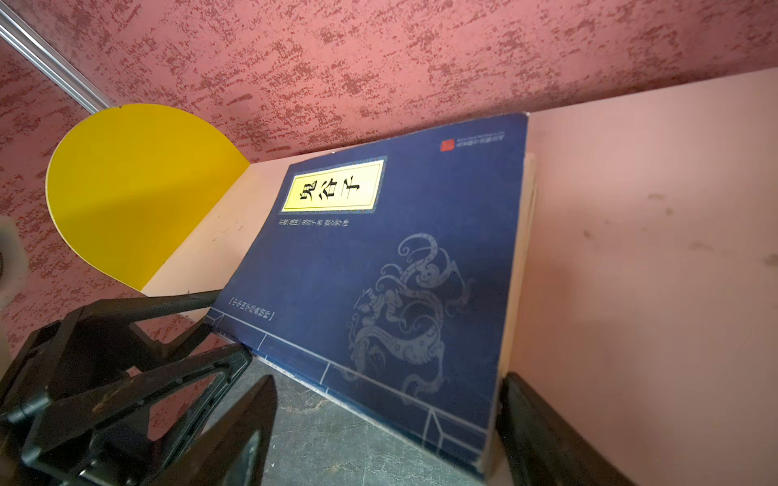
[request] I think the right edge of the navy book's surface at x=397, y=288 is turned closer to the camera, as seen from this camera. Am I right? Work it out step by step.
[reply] Normal (right, down, forward): [-0.49, -0.47, -0.73]
Result: Yes.
